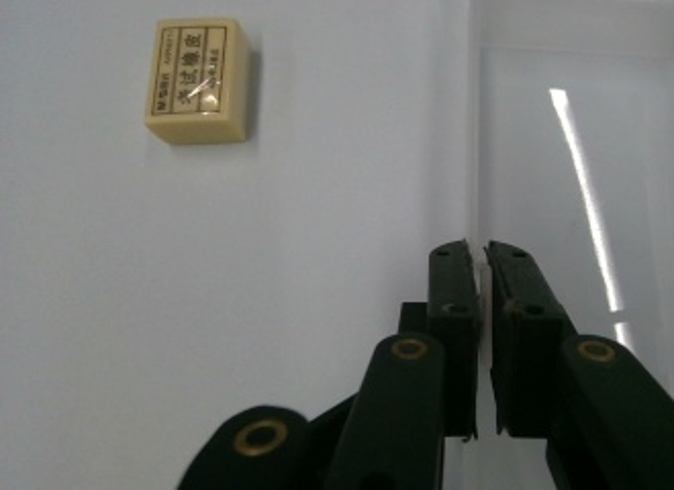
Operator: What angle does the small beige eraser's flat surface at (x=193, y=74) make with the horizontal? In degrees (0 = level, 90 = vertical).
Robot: 1 degree
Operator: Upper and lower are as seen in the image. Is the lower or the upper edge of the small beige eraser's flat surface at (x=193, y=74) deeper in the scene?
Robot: the upper edge
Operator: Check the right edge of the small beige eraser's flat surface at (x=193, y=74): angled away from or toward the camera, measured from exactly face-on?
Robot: toward the camera
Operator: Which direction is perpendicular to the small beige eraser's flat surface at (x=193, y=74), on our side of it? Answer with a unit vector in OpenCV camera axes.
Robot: [-0.18, -0.25, -0.95]
